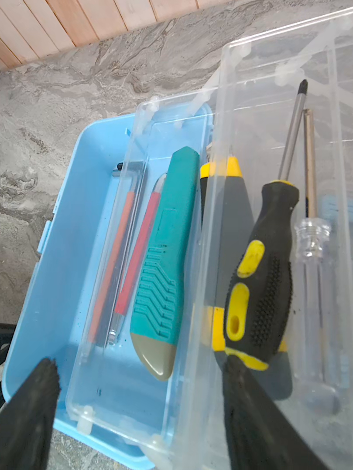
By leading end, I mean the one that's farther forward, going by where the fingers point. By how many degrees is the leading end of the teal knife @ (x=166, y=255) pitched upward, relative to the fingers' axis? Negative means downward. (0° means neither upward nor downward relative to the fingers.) 39
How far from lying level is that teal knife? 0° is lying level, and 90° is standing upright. 2°
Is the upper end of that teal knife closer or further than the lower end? further
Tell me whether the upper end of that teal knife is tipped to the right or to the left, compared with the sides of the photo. to the right
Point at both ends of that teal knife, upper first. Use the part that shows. (x=188, y=147) and (x=142, y=375)
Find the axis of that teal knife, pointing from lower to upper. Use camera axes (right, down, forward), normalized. x=0.19, y=-0.91, z=0.35
